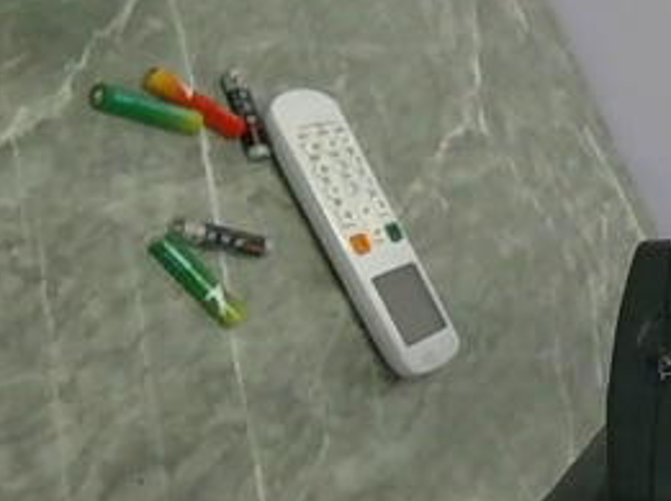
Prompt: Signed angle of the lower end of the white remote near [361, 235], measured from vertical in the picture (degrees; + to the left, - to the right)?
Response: -27

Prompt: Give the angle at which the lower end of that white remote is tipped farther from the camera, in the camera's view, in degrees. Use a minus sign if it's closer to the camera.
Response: -3

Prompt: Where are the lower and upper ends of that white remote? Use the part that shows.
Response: [431, 370] and [287, 91]

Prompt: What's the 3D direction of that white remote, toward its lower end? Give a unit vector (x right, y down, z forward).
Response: [0.43, 0.90, -0.06]

